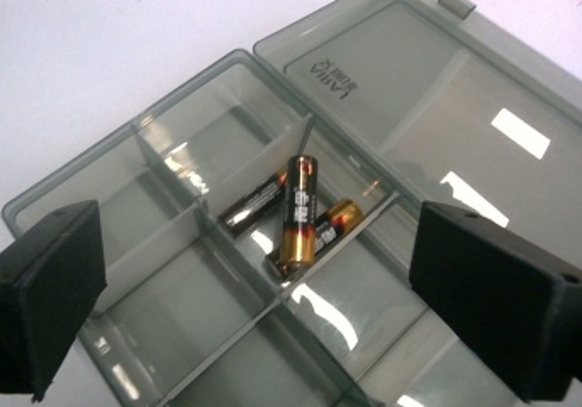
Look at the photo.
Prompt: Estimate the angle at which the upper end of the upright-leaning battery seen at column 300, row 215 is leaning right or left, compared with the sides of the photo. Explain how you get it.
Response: Ends: upper column 303, row 155; lower column 296, row 276
Result: Right by 3°

